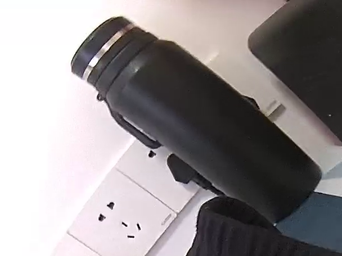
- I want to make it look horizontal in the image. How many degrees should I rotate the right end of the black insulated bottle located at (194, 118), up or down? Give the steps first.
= Ends: right (299, 207); left (83, 41)
Result: turn it 38 deg up
